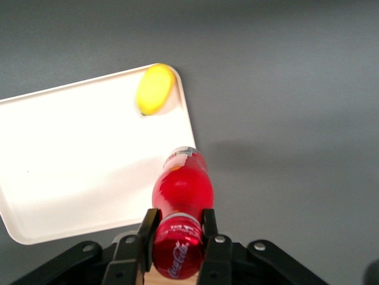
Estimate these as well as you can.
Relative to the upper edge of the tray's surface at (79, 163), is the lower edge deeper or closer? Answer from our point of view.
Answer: deeper
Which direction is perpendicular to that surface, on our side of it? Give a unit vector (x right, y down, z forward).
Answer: x=-0.01, y=0.17, z=-0.99
